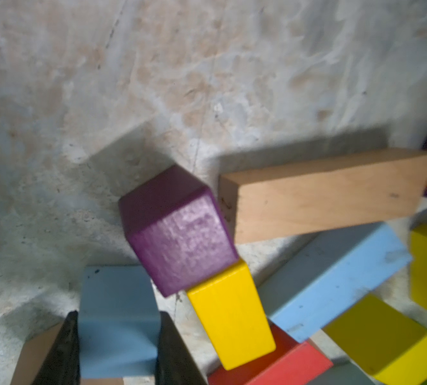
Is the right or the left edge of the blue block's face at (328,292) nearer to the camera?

the left edge

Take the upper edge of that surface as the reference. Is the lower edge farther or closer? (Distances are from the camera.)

farther

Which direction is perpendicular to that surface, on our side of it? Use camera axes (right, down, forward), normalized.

(0.46, 0.35, -0.82)

